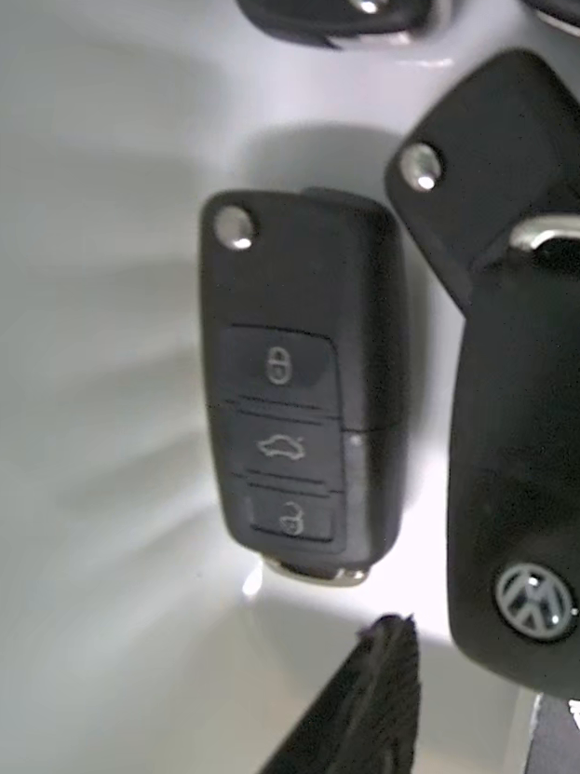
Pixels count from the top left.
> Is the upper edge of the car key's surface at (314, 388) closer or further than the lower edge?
closer
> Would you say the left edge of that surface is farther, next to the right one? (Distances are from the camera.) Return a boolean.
true
